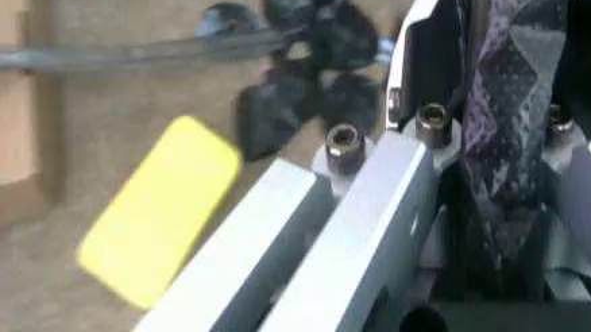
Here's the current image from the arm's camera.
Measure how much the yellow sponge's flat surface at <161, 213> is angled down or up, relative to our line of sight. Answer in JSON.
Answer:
{"direction": "up", "degrees": 17}
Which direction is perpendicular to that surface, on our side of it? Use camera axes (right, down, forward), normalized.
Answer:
[0.13, -0.34, -0.93]
